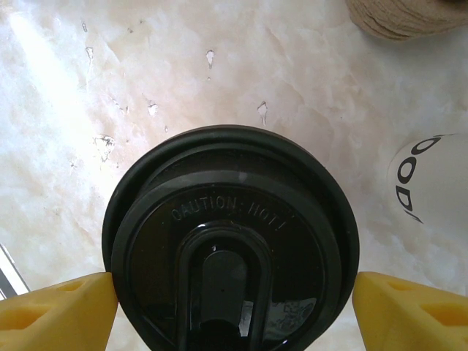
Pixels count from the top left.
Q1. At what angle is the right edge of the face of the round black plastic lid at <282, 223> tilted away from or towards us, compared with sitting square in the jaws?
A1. towards us by 3 deg

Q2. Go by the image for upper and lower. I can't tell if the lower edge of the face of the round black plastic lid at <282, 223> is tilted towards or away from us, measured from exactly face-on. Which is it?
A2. away from us

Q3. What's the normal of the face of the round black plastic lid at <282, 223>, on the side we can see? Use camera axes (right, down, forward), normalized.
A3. (-0.04, 0.28, -0.96)

